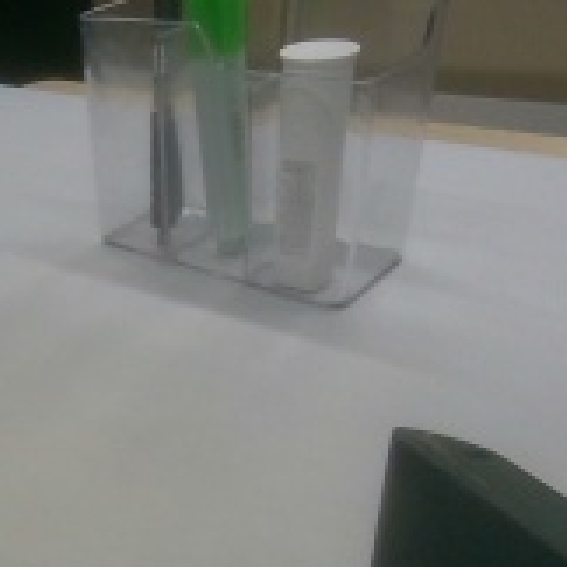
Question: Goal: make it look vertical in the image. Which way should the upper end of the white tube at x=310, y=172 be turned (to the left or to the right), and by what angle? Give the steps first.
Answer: Ends: upper x=317, y=41; lower x=304, y=292
Result: turn it 3° to the left

